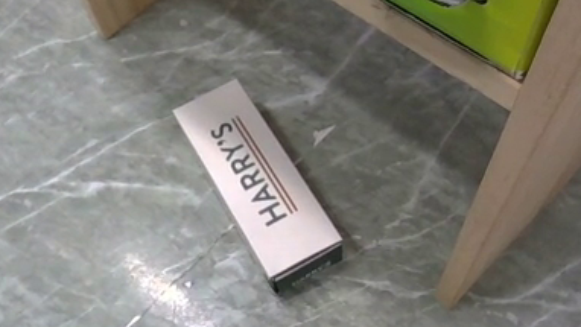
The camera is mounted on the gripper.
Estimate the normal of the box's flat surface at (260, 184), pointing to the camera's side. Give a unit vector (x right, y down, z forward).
(-0.09, -0.55, -0.83)

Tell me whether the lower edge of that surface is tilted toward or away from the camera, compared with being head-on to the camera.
toward

